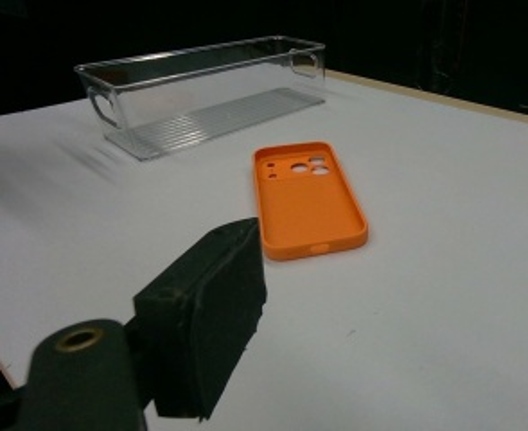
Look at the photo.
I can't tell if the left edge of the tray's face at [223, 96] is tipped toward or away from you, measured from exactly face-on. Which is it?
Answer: Toward.
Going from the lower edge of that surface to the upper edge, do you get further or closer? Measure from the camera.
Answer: Closer.
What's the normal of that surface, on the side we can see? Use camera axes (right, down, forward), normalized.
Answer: (0.59, 0.40, -0.70)
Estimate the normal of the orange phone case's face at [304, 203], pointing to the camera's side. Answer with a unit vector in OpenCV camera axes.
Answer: (-0.14, -0.82, -0.55)
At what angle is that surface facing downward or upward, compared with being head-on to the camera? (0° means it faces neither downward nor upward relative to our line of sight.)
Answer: Up by 57 deg.
